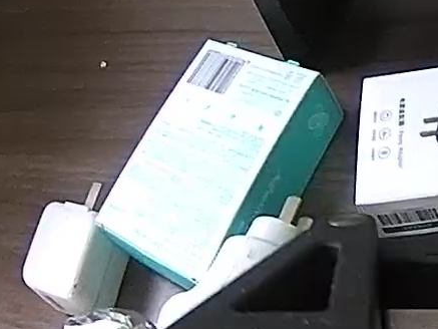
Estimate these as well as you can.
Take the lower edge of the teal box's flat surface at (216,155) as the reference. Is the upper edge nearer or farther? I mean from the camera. Farther.
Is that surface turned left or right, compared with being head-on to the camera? Left.
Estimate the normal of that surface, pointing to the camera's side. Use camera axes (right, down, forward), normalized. (-0.47, -0.55, -0.69)
